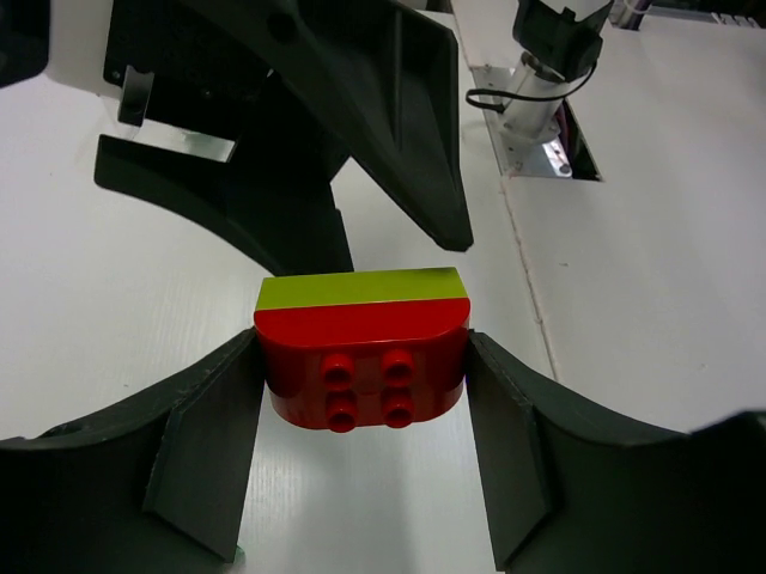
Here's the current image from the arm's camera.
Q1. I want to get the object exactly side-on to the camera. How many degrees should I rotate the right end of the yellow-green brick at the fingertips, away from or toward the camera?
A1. 0 degrees

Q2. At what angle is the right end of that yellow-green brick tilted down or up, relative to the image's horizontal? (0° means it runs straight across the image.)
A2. up by 5 degrees

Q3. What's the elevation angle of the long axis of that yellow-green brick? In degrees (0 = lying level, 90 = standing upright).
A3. 8 degrees

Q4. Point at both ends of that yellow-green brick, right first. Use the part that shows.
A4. (466,280) and (254,297)

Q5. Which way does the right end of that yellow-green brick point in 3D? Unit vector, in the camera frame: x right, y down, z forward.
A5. x=1.00, y=-0.08, z=0.05

